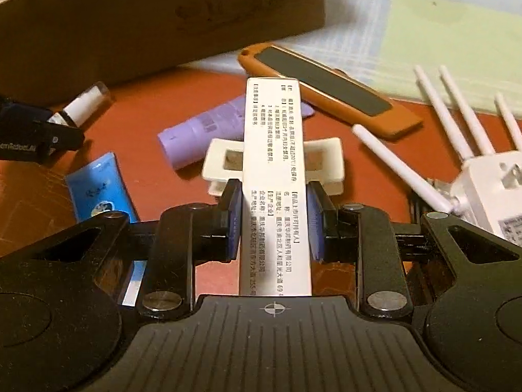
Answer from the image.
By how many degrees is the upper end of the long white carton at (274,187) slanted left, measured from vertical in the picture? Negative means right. 2
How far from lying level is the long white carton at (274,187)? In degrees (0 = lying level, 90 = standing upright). 2°.
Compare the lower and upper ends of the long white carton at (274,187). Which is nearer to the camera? The lower end.
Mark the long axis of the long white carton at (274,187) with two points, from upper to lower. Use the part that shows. (270,76) and (277,296)
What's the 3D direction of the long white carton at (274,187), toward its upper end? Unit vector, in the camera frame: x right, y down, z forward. (-0.01, -0.90, 0.43)
